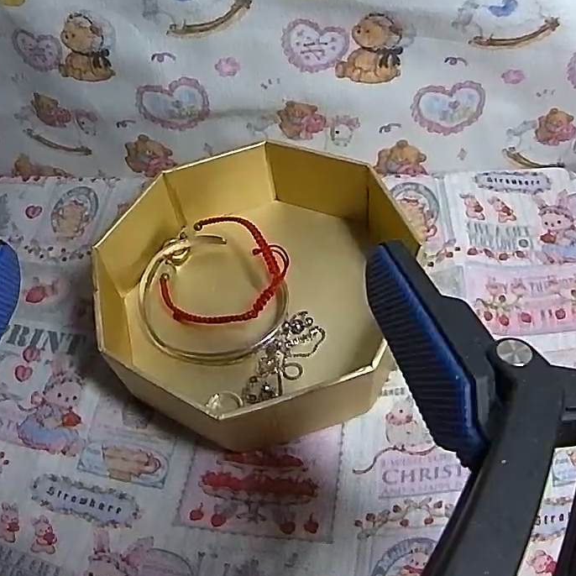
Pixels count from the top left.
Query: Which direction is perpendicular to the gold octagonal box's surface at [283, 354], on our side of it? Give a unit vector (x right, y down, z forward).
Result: [-0.08, -0.56, -0.83]
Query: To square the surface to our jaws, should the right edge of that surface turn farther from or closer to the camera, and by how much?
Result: Turn it 12° farther from the camera
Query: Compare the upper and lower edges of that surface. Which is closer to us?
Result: Lower
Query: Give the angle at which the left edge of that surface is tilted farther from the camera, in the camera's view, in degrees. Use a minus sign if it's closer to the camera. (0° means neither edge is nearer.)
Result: 5
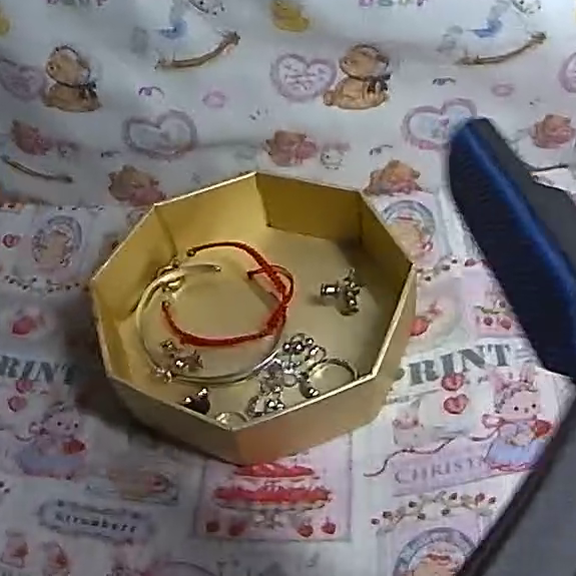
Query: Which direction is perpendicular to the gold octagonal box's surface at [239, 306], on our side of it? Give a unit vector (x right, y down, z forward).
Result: [-0.10, -0.59, -0.80]
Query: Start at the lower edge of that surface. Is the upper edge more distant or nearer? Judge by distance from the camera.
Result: More distant
